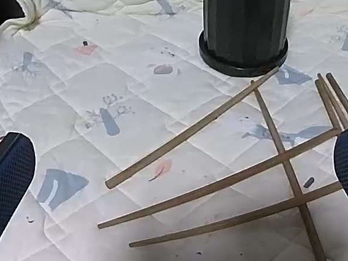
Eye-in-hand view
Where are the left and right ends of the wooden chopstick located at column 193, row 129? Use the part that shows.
column 106, row 186 and column 277, row 68
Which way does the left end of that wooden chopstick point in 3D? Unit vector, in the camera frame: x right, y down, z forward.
[-0.77, 0.52, -0.38]
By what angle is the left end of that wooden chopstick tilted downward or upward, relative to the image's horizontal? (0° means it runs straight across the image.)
35 degrees down
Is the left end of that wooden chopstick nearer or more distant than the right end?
nearer
